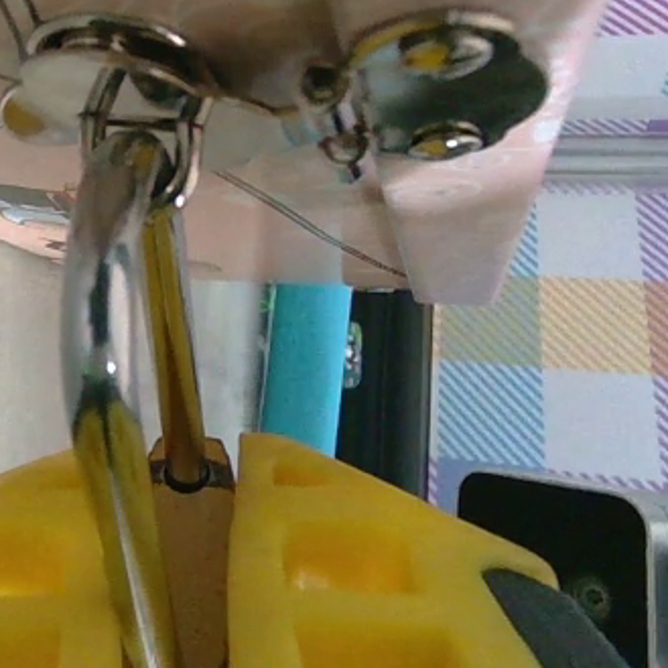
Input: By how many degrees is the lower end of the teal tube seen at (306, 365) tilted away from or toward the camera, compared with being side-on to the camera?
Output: toward by 3°
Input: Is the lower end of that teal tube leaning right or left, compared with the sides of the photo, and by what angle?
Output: left by 6°
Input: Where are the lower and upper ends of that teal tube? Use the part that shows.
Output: (297, 449) and (315, 283)
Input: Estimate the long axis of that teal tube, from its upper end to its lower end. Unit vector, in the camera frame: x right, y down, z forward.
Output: [-0.11, 0.99, -0.10]
